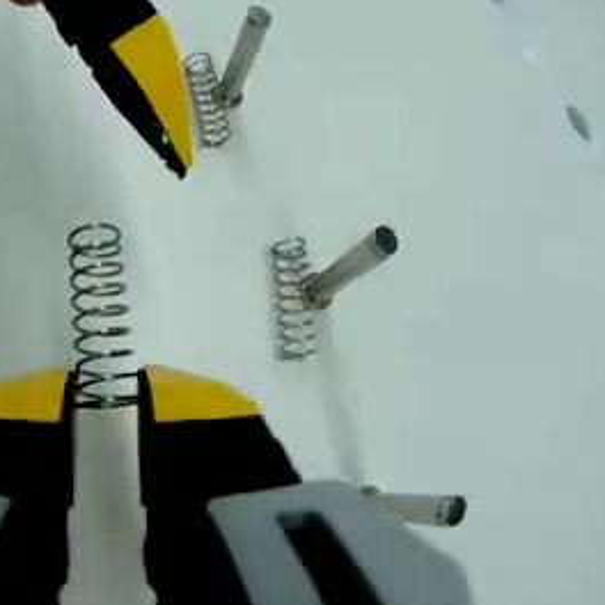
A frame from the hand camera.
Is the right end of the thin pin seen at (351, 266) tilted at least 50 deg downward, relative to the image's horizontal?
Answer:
No
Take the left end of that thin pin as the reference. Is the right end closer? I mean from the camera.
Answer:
Yes
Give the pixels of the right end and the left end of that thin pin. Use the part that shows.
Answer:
(394, 232) and (306, 298)
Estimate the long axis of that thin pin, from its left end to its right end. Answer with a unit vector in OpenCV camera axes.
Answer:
(0.42, -0.28, -0.86)
